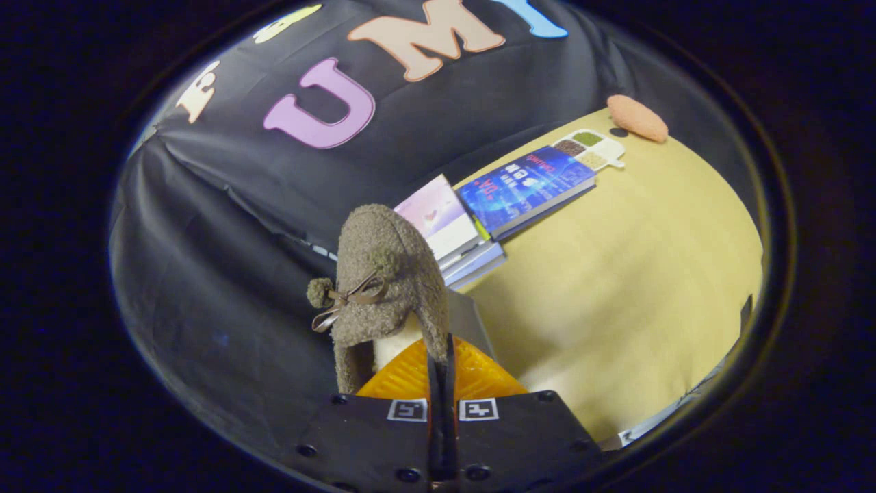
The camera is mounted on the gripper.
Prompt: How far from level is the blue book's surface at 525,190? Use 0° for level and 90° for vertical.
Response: 9°

